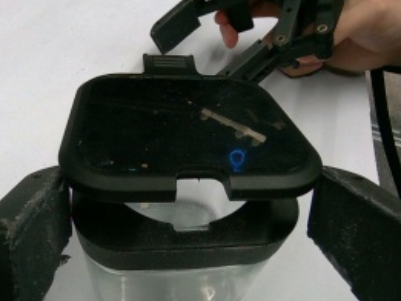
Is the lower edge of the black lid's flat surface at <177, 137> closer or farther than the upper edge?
closer
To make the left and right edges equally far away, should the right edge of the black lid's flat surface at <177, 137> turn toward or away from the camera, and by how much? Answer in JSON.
{"turn": "toward", "degrees": 6}
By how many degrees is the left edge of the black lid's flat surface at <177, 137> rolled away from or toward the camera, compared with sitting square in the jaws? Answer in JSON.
{"direction": "toward", "degrees": 2}
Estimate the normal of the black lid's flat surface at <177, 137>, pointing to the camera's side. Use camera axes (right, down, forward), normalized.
(0.11, -0.76, -0.64)
